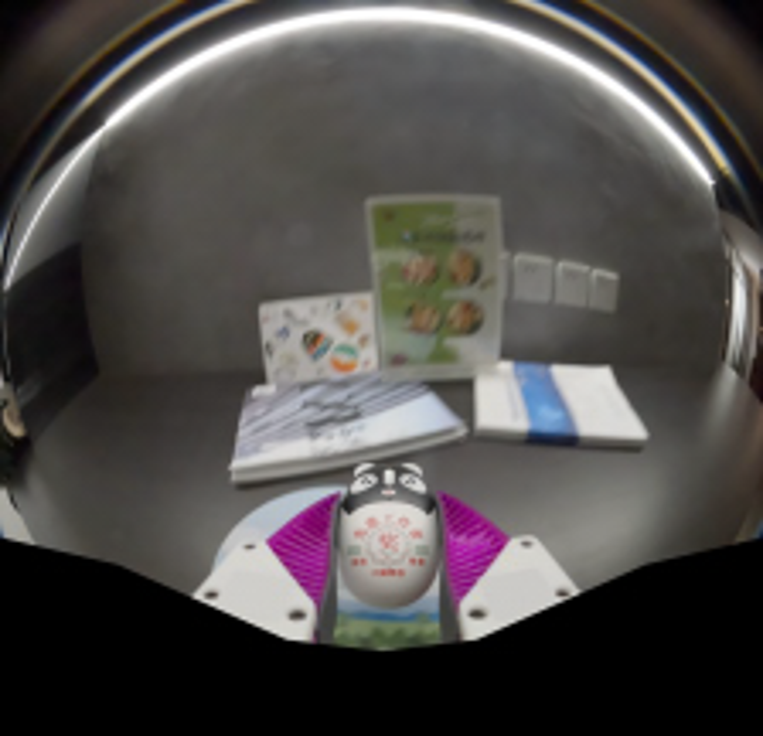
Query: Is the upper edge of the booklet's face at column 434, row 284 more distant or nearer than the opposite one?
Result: Nearer.
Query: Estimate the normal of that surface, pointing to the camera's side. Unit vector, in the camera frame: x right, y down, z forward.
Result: (-0.04, 0.41, -0.91)
